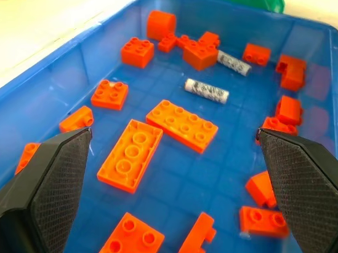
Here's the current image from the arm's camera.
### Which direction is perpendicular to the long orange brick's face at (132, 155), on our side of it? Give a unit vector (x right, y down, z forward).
(0.10, -0.65, -0.75)

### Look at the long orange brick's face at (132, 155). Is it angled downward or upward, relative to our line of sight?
up

